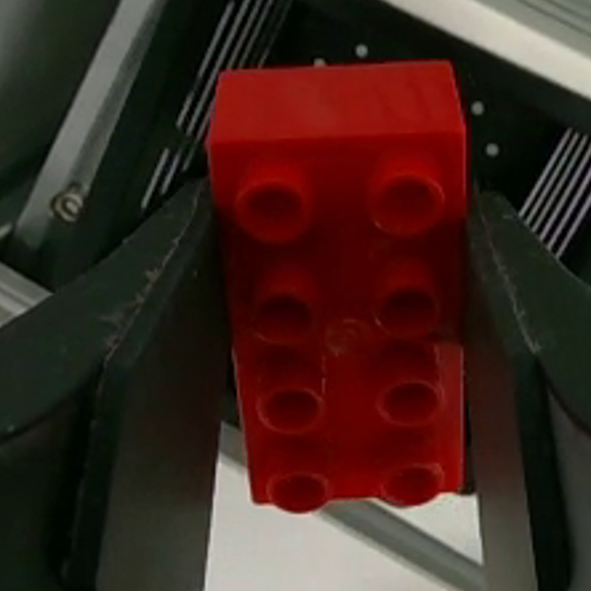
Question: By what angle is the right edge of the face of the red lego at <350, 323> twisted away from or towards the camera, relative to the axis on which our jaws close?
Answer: away from the camera by 1°

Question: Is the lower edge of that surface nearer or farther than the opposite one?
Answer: farther

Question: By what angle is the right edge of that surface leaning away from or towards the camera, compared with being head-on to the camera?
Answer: towards the camera by 1°

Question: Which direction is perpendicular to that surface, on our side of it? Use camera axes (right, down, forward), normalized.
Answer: x=-0.06, y=0.56, z=-0.83

